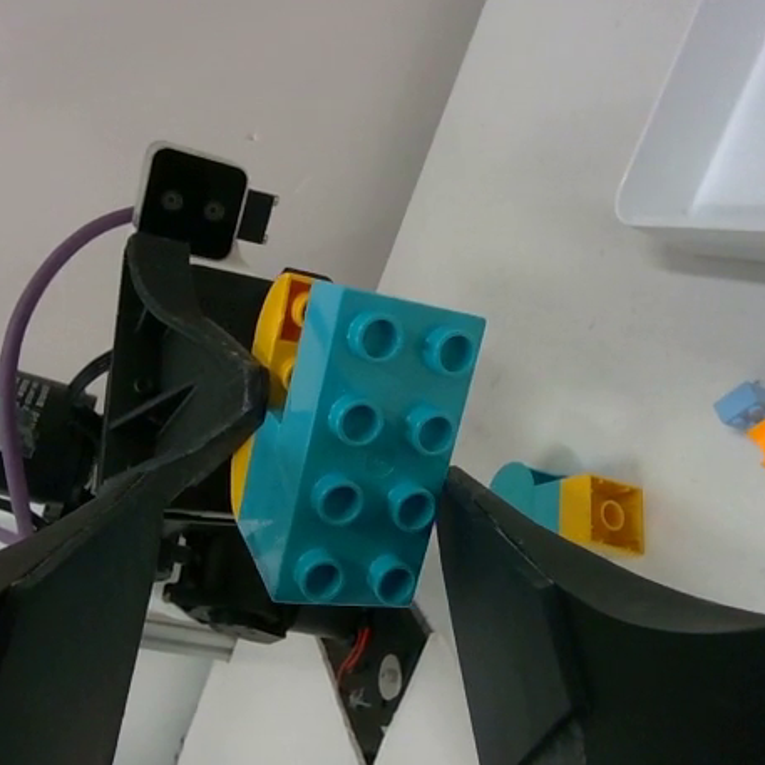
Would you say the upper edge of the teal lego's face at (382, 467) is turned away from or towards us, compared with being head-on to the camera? towards
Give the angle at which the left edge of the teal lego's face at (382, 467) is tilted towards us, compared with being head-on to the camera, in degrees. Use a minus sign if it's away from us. 16
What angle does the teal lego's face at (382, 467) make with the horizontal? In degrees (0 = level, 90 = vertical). 86 degrees
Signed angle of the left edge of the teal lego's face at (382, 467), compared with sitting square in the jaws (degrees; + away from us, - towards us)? -10
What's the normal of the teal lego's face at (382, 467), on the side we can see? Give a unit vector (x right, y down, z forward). (0.27, 0.20, -0.94)
